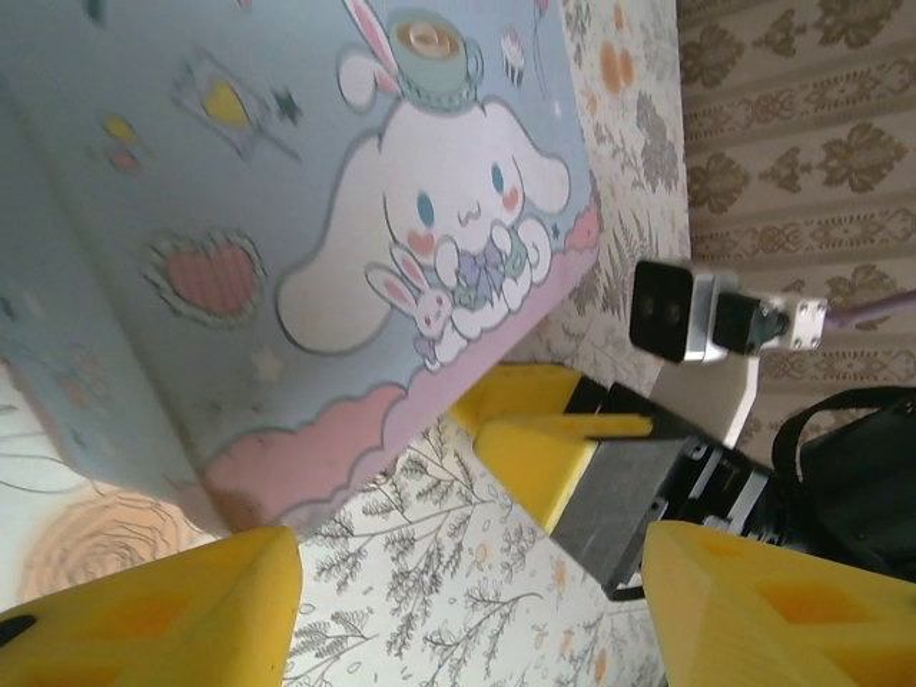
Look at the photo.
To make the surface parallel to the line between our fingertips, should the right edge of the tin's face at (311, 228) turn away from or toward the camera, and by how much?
Turn it toward the camera by 54°.
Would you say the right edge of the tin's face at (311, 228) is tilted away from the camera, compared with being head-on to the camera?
Yep.
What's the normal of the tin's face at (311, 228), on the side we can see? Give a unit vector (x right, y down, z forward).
x=0.80, y=-0.01, z=-0.60
